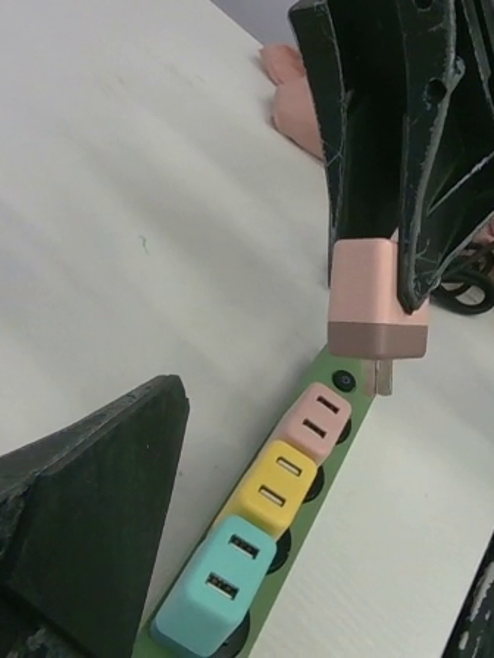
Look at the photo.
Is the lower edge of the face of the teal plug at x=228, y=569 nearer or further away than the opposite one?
nearer
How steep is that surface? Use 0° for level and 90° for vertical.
1°
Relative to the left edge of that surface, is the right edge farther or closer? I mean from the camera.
farther
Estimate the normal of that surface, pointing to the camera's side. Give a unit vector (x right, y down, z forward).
[0.40, -0.61, -0.69]
